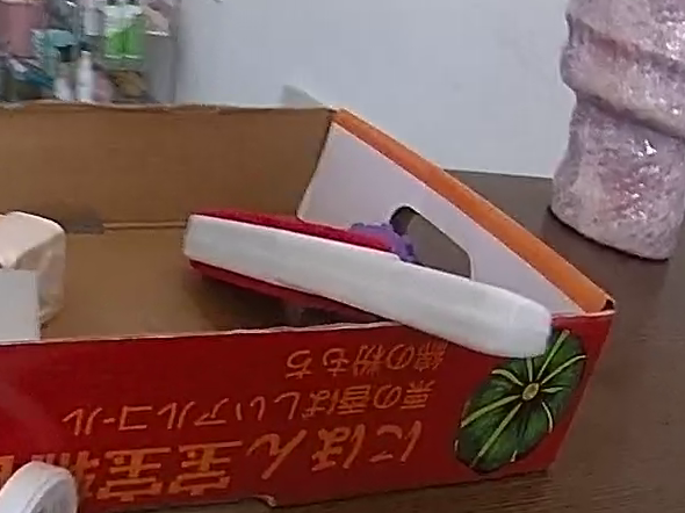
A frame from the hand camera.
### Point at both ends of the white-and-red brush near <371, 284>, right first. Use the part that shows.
<552, 340> and <185, 234>

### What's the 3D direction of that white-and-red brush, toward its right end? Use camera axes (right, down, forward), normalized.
x=0.53, y=0.12, z=-0.84

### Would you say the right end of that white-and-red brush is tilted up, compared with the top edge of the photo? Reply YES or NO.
NO

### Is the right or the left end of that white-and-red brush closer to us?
right

